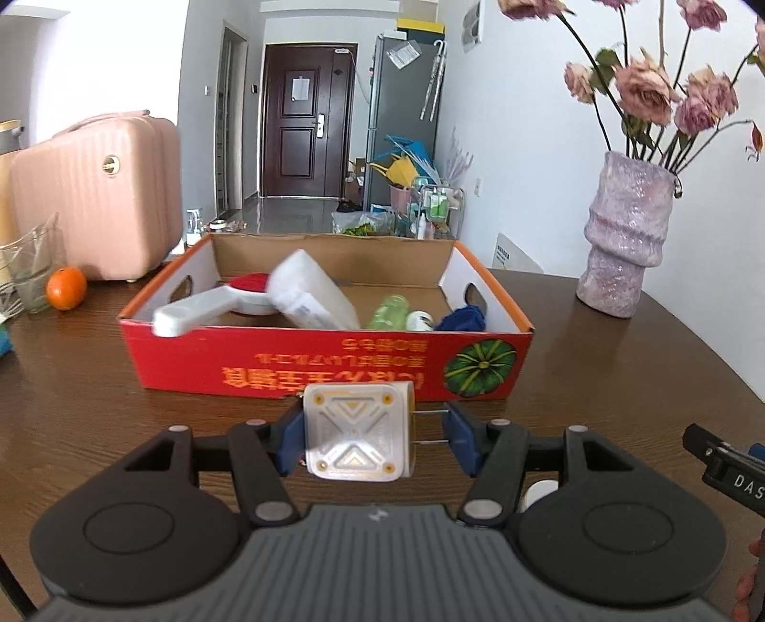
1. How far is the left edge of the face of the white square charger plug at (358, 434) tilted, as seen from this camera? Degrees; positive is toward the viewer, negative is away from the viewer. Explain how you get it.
Normal (right, down, forward): (-0.04, -0.11, -0.99)
Result: -6
